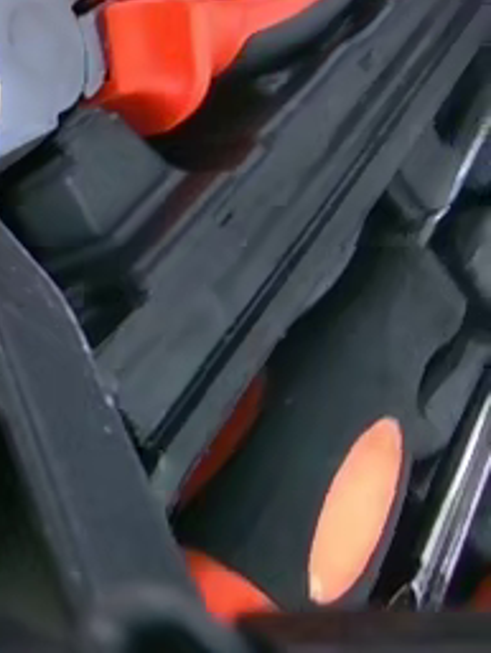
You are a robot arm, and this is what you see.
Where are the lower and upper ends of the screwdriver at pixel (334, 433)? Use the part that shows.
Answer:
(239, 624) and (428, 245)
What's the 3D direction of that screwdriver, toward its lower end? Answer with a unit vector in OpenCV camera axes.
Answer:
[-0.42, 0.73, -0.54]
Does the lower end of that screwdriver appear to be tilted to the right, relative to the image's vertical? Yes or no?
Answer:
No
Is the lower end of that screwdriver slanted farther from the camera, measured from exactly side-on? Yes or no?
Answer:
No
